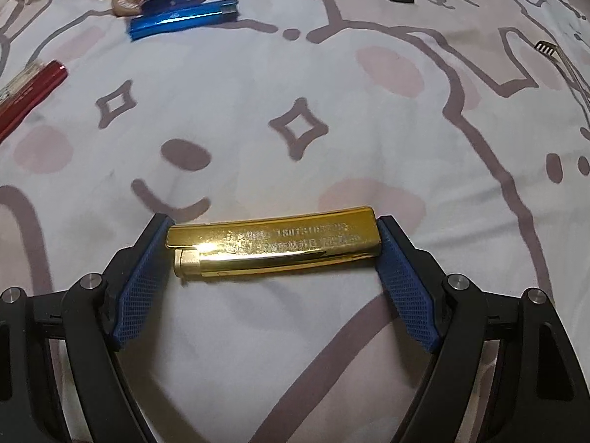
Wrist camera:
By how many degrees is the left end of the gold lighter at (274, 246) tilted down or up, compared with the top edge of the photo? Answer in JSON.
{"direction": "down", "degrees": 6}

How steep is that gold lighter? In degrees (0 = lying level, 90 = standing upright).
2 deg

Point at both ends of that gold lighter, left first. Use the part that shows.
(166, 253) and (381, 231)

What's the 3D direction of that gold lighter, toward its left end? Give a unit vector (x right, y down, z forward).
x=-0.99, y=0.11, z=-0.09

